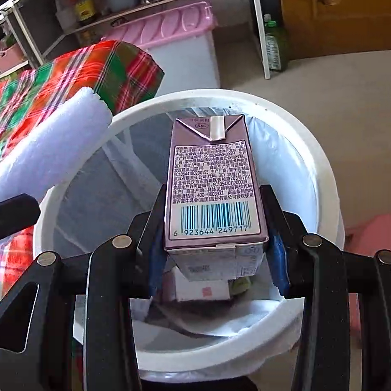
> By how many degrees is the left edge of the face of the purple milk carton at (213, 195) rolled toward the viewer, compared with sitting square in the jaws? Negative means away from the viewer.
-4
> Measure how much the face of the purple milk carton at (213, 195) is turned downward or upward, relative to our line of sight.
34° upward
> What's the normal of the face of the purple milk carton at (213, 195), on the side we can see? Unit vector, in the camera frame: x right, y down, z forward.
(-0.12, -0.56, -0.82)
